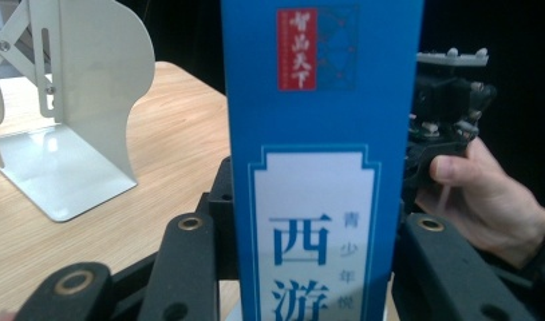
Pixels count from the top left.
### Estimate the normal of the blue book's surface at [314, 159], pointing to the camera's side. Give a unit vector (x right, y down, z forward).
(0.00, 0.33, -0.94)

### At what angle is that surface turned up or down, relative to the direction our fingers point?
2° down

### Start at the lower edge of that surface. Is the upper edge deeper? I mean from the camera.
No

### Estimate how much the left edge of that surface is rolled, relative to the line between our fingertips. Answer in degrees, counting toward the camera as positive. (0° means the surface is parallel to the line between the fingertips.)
-2

